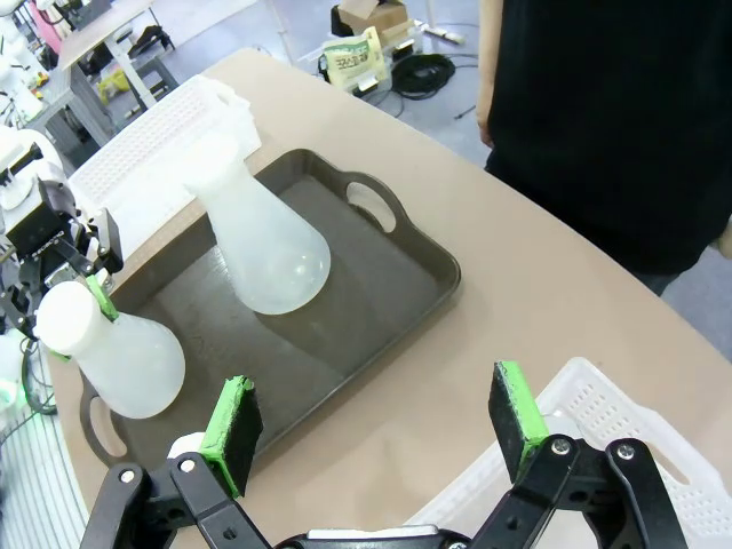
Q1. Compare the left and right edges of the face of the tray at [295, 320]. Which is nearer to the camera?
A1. right

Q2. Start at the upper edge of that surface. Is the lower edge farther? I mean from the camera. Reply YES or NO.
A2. NO

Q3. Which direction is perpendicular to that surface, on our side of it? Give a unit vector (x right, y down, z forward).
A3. (-0.22, -0.51, -0.83)

